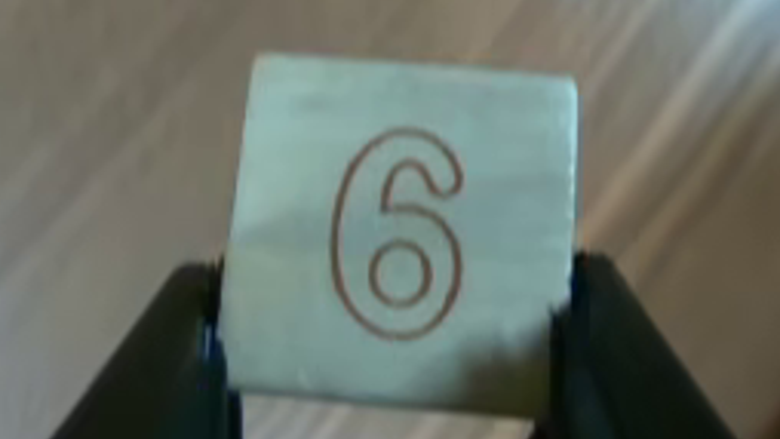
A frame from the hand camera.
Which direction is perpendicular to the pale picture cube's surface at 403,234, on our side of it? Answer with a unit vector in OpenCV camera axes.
x=0.09, y=0.06, z=-0.99
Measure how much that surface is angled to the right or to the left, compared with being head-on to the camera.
6° right
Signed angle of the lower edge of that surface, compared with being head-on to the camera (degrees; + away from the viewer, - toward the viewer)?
4
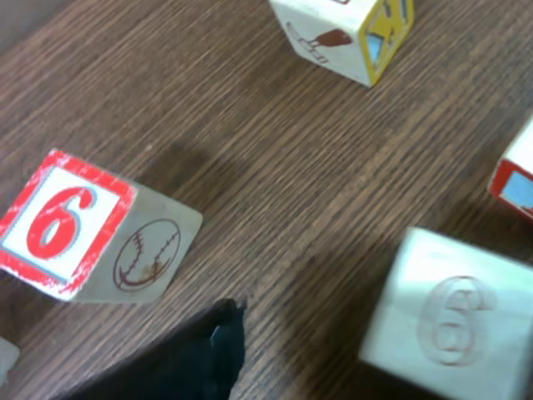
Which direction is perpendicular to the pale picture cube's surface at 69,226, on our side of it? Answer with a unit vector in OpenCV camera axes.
x=-0.37, y=-0.25, z=-0.89
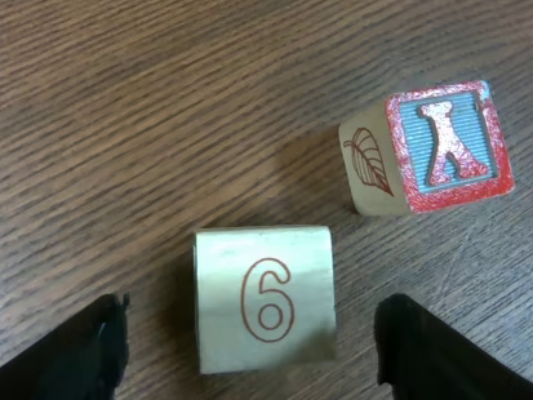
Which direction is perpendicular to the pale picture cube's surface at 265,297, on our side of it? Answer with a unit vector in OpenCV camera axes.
x=0.19, y=-0.05, z=-0.98
